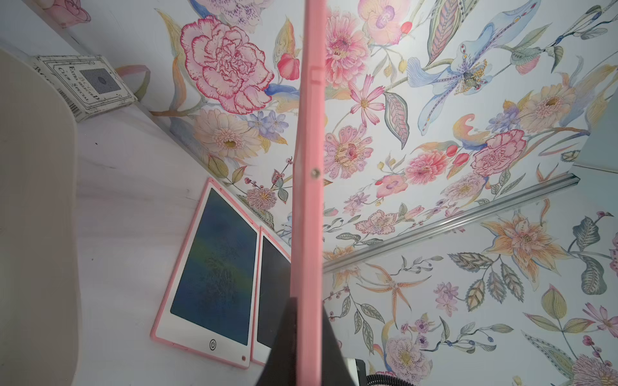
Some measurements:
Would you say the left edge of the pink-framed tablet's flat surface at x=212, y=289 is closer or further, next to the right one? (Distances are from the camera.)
closer
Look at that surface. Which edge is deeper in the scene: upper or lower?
upper
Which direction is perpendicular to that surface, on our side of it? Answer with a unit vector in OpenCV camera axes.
x=0.90, y=-0.38, z=-0.21
